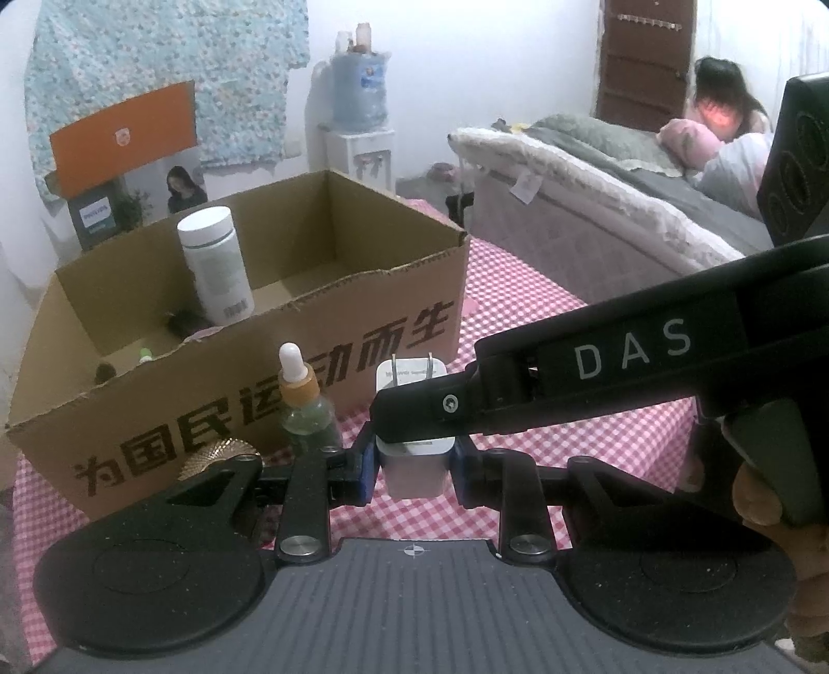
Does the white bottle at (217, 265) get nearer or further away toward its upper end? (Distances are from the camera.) nearer
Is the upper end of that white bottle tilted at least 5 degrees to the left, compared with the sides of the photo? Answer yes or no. yes
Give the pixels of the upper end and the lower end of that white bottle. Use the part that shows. (204, 208) and (233, 322)
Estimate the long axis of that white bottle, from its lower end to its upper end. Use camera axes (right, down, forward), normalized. x=0.01, y=-0.79, z=-0.61
